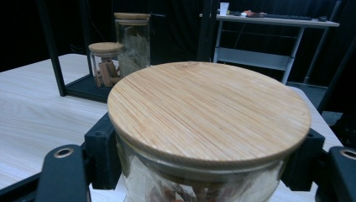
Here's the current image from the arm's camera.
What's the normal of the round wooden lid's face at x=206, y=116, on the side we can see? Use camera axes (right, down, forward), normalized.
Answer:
x=0.03, y=-0.84, z=-0.54
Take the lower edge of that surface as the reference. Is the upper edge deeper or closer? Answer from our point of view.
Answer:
deeper
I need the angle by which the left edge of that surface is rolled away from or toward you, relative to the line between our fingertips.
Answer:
toward me by 1°
